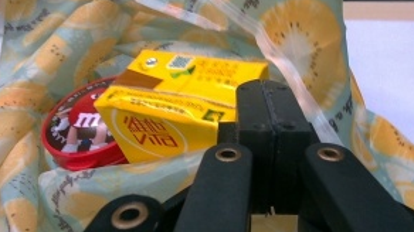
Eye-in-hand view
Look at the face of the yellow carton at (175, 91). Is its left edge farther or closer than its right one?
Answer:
farther
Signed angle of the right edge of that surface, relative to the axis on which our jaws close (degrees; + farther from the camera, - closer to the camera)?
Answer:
-7
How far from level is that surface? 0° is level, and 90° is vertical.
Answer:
2 degrees
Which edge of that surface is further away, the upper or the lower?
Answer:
the upper edge
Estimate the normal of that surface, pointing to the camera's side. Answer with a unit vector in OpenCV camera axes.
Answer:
(-0.18, -0.68, -0.71)
